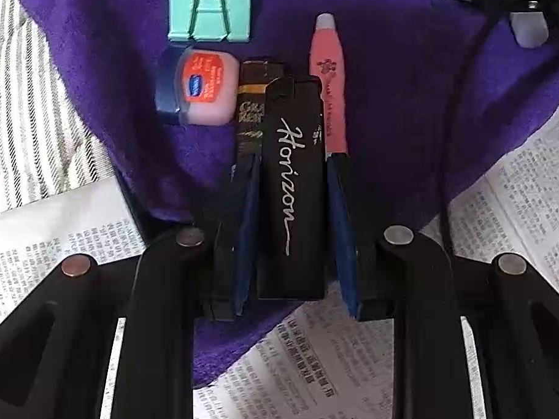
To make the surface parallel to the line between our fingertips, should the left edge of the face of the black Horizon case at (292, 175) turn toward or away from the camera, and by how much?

turn it toward the camera by 5°

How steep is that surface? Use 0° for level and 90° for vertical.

9°

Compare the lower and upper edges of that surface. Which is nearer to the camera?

lower

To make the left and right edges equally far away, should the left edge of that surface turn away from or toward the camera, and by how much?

turn it toward the camera by 4°

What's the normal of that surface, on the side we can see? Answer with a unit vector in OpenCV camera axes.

[-0.10, -0.14, -0.98]

